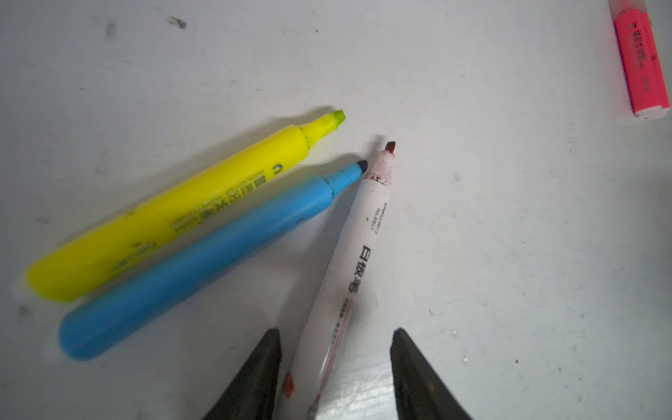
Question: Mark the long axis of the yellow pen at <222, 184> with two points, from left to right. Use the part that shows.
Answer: <33, 293> and <344, 114>

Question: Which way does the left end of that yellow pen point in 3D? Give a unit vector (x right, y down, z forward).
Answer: [-0.78, 0.54, -0.33]

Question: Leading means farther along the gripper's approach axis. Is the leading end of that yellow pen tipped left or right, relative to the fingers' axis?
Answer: right

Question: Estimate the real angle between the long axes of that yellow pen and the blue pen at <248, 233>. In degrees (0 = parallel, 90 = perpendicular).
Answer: 3 deg

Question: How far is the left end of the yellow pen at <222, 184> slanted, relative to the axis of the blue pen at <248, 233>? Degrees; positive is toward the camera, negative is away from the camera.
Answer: 0

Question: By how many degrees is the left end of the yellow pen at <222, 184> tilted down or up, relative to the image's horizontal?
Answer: down by 30 deg

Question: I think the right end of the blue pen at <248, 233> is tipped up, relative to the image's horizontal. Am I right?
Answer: yes

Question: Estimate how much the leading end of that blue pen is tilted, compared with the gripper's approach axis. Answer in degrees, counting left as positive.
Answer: -58

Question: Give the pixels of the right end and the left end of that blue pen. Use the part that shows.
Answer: <366, 162> and <60, 346>

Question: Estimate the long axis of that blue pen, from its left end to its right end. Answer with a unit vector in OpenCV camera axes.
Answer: [0.80, -0.49, 0.34]

